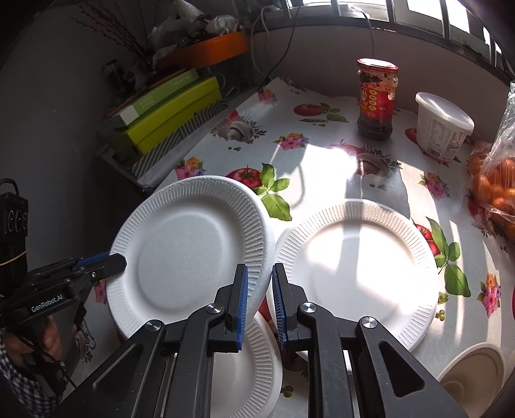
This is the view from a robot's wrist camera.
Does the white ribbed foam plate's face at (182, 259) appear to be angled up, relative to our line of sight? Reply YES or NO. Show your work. Normal (right, down, forward): [-0.22, -0.53, -0.82]
Result: YES
